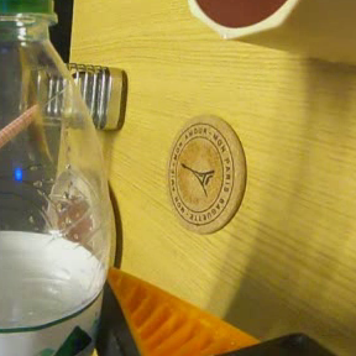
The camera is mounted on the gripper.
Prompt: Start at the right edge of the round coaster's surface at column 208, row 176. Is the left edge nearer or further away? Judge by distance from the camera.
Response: Further away

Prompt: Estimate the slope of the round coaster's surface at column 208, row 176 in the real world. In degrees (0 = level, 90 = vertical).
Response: 3 deg

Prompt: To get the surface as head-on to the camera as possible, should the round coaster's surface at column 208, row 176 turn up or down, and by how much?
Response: Turn it down by 5 deg

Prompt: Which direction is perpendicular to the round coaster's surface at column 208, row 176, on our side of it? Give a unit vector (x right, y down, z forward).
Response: [-0.84, -0.05, -0.54]

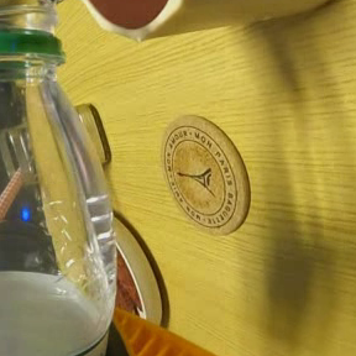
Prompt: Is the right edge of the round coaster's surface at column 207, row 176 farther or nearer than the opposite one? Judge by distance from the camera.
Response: Nearer

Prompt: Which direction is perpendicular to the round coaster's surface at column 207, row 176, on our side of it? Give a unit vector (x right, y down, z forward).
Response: [-0.83, 0.31, -0.46]

